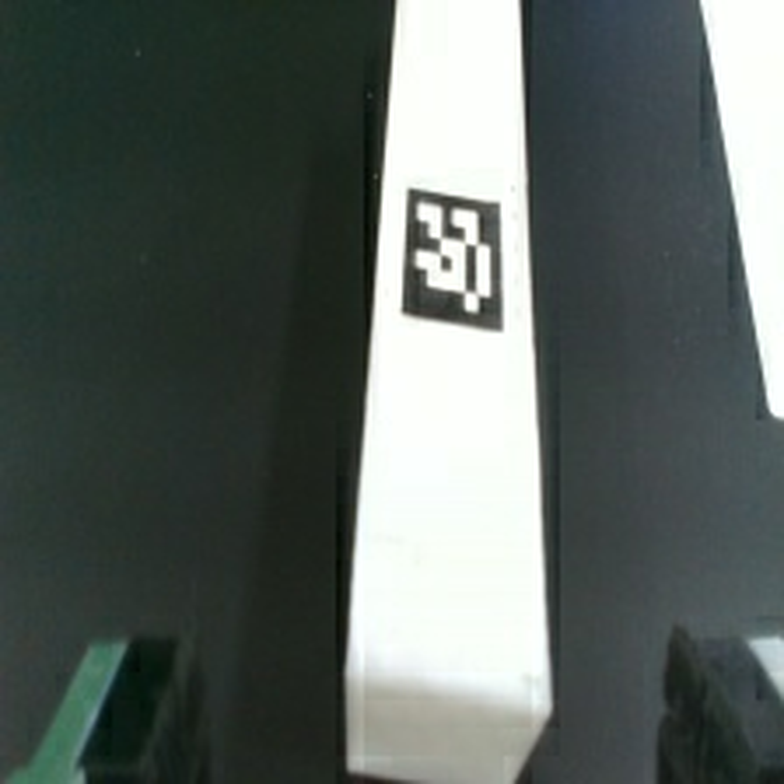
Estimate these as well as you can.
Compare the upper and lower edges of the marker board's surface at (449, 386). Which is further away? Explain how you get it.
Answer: Normal (right, down, forward): [0.05, -0.58, -0.82]
Result: The upper edge
